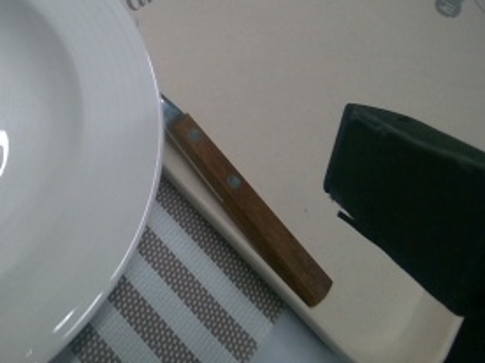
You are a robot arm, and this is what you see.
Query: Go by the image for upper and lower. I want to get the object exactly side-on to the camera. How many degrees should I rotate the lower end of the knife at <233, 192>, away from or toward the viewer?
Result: Turn it toward the viewer by 6°.
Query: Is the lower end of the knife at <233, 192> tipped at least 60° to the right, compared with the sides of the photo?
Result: Nope.
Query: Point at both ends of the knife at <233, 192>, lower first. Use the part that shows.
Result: <321, 301> and <158, 100>
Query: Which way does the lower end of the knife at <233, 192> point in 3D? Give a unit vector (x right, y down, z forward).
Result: (0.61, 0.79, 0.08)
